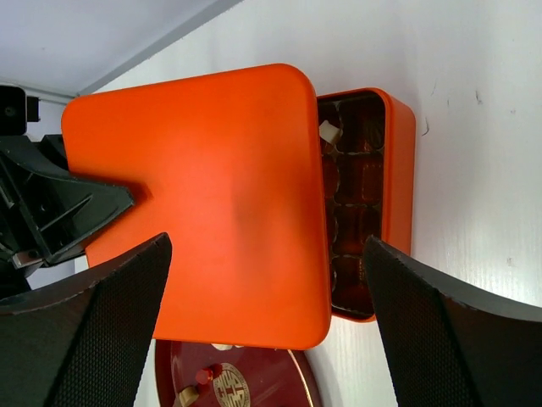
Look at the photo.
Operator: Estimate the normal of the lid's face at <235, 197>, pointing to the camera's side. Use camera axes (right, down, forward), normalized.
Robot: (-0.28, 0.18, -0.94)
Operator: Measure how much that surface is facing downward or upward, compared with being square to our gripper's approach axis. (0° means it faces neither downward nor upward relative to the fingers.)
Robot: 39° up
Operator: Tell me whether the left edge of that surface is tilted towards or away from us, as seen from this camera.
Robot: away
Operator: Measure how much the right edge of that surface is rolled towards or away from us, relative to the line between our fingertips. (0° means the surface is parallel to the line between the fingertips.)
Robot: 16° towards
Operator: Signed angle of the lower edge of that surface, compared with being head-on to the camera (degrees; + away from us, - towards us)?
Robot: 10
